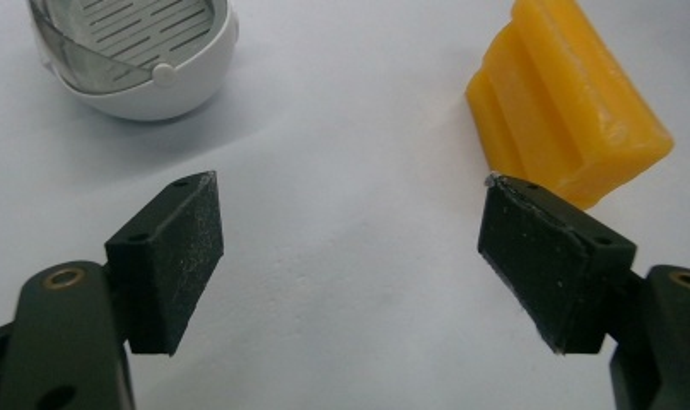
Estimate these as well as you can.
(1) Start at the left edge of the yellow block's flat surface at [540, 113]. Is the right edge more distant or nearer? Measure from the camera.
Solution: nearer
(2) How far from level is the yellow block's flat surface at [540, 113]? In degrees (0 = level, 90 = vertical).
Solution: 90°
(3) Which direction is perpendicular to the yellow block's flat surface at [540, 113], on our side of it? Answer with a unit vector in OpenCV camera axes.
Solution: (-0.99, -0.03, -0.16)
